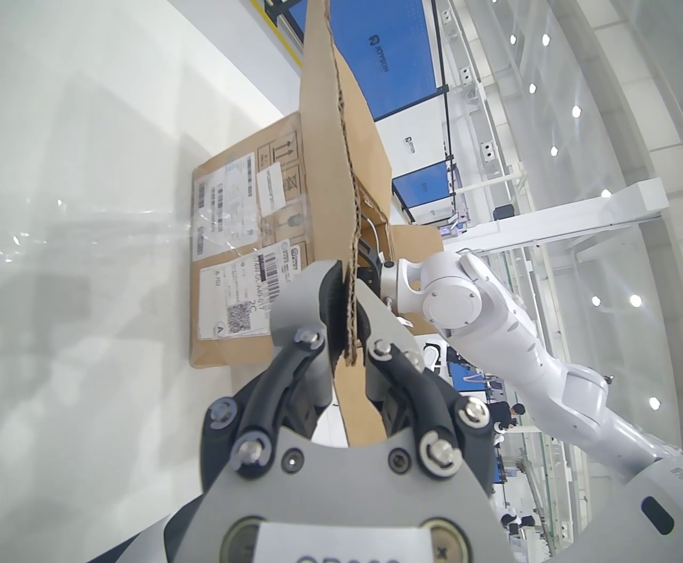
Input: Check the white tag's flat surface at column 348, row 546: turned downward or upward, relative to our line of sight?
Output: Up
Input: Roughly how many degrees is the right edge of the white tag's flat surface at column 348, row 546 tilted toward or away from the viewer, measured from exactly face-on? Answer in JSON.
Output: {"direction": "away", "degrees": 1}
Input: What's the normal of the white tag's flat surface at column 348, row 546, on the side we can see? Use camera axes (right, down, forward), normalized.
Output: (0.01, -0.90, -0.44)
